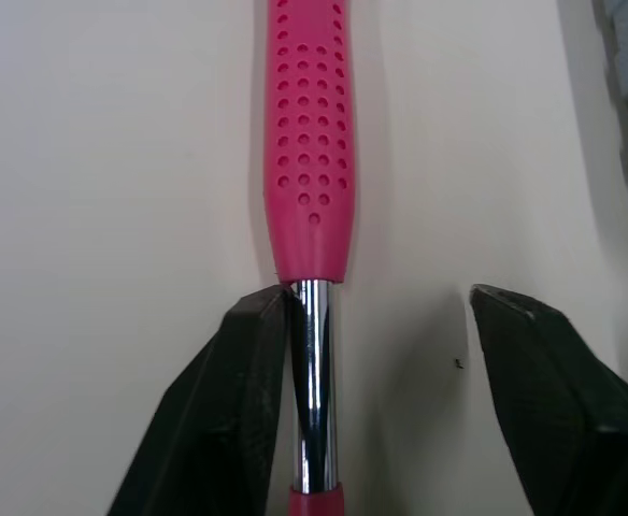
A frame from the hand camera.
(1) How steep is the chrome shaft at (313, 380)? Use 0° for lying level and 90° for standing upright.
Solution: 5°
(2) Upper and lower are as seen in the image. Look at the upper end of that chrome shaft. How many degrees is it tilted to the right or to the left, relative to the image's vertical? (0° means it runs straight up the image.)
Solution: left by 2°
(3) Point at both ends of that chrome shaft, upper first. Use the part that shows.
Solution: (309, 280) and (317, 492)
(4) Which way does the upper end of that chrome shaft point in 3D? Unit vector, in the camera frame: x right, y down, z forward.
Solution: x=-0.04, y=-0.99, z=0.10
